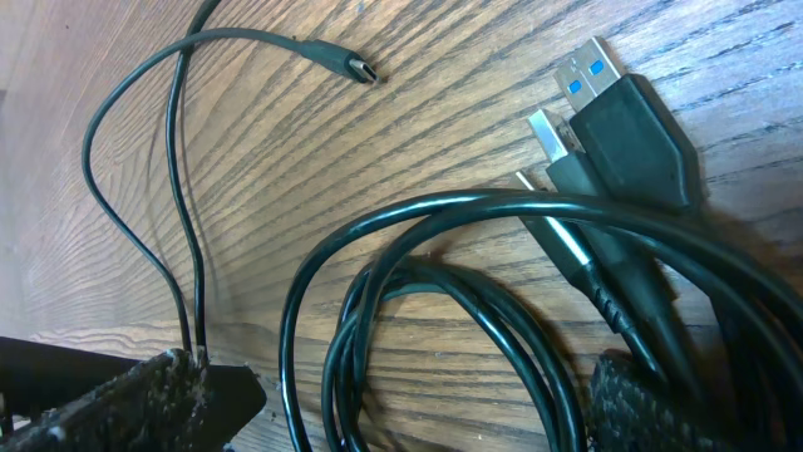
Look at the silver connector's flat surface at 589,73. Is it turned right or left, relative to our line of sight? Left
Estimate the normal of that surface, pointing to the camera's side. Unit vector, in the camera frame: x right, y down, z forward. x=-0.64, y=0.01, z=-0.77
